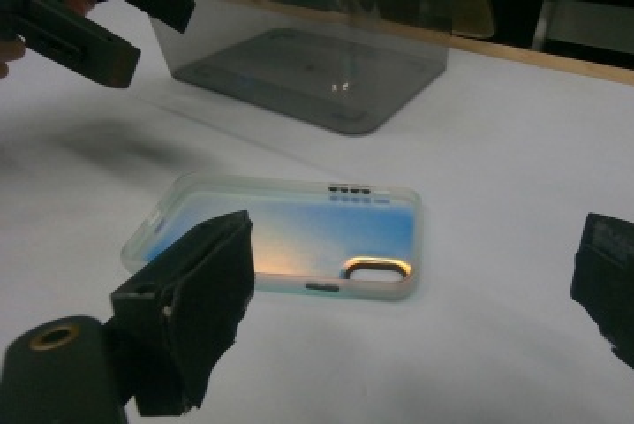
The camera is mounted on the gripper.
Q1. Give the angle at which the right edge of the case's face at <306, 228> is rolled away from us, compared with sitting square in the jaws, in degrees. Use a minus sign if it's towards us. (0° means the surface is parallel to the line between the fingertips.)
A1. -1

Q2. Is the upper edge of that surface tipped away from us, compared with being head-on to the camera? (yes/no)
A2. Yes.

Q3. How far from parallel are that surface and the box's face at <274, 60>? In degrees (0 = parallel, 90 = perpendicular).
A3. 88°.

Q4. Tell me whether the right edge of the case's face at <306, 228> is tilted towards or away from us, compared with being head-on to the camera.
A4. Towards.

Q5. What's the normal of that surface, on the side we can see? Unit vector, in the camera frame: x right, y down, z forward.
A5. x=-0.11, y=-0.73, z=-0.68

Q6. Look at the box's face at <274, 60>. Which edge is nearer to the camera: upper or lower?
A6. Upper.

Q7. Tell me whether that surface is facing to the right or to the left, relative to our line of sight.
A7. Left.

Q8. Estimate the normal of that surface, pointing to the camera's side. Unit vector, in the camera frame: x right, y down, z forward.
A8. x=-0.60, y=0.57, z=-0.56

